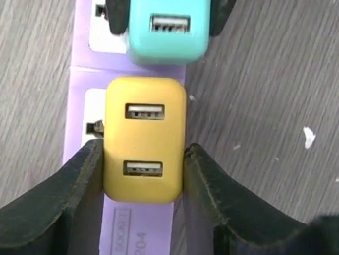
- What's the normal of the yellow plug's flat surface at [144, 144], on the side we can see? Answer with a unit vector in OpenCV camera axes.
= (0.02, 0.06, -1.00)
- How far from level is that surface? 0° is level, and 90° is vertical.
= 5°
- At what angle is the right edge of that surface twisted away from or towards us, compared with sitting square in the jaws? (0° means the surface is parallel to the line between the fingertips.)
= Towards by 2°
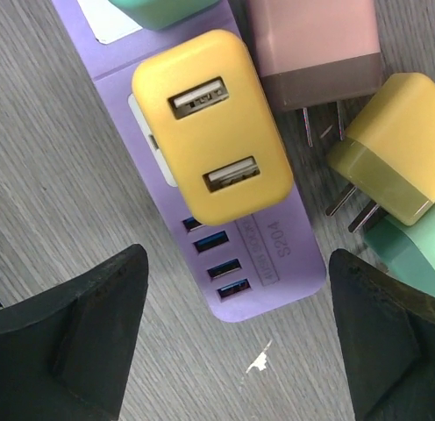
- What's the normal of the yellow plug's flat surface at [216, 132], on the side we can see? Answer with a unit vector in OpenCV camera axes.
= (-0.03, 0.35, -0.94)
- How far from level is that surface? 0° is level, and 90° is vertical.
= 2°
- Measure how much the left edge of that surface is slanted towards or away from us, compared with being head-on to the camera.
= Away by 2°
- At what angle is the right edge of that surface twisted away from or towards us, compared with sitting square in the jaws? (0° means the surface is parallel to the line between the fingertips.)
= Away by 2°
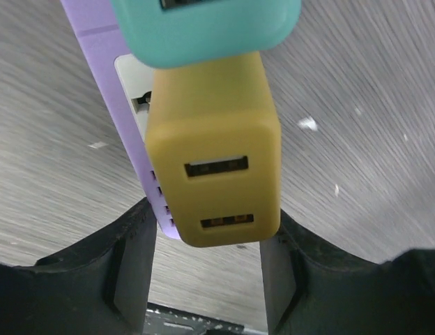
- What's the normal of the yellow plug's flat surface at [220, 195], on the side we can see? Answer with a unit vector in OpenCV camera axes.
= (0.05, 0.69, -0.73)
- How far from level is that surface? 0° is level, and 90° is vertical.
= 9°
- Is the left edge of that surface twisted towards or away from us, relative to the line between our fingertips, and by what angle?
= Towards by 2°
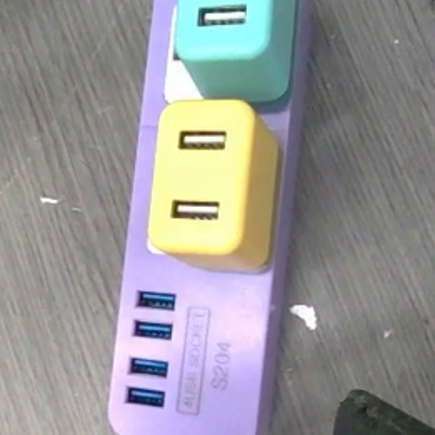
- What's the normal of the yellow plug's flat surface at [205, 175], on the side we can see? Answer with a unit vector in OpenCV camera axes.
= (-0.25, -0.16, -0.96)
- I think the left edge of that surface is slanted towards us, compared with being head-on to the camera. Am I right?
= No
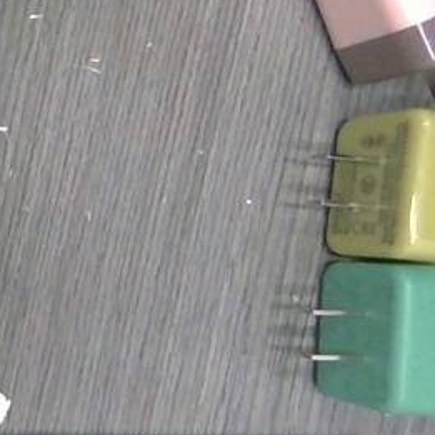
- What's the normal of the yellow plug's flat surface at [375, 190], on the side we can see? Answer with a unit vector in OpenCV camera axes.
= (-0.78, -0.10, -0.61)
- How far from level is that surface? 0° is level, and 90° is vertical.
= 88°
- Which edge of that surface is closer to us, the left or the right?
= Right
